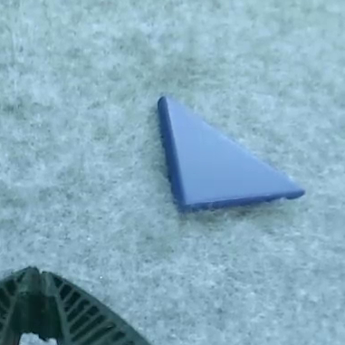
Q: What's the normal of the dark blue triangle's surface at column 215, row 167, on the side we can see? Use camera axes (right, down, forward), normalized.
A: [0.26, -0.35, -0.90]
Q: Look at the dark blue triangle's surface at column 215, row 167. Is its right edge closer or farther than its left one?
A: farther
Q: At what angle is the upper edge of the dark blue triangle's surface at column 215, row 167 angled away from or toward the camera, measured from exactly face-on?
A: 23° away from the camera
